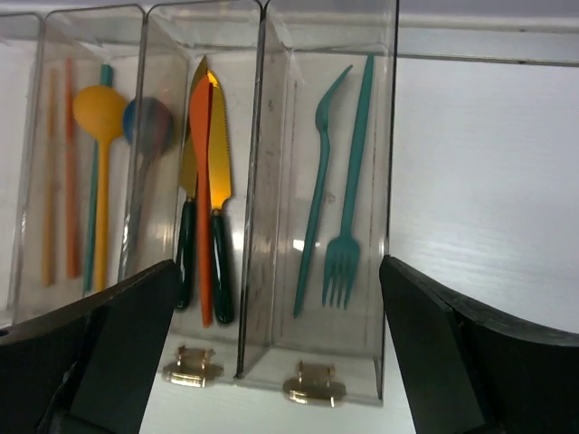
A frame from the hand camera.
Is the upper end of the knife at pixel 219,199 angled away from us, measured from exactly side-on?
yes

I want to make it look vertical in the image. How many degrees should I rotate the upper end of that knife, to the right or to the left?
turn it right by 1 degree

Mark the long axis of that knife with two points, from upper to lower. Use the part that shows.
217,71 and 221,324

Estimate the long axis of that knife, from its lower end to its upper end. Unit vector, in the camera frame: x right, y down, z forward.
x=-0.04, y=-0.99, z=0.11

